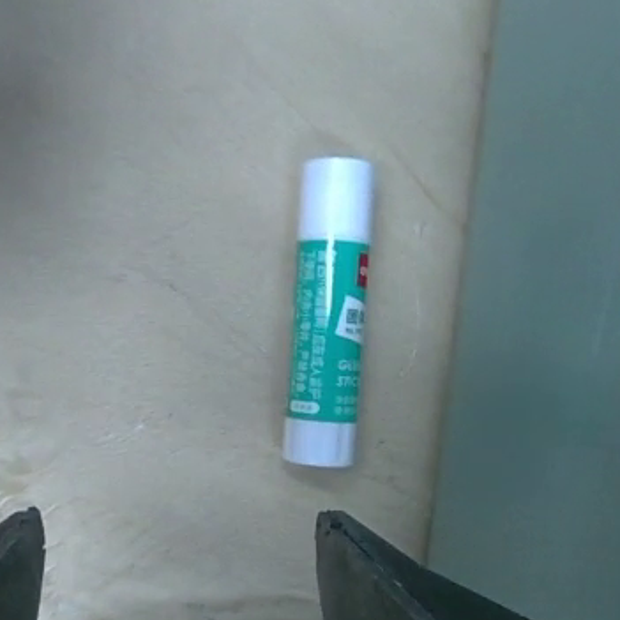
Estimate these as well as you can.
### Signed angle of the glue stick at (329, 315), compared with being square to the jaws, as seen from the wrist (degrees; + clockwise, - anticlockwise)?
6

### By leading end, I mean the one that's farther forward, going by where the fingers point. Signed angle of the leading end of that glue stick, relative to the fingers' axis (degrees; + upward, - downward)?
46

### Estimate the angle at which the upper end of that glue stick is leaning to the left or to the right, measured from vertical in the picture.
Right by 5 deg

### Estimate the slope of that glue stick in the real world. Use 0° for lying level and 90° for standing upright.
0 deg

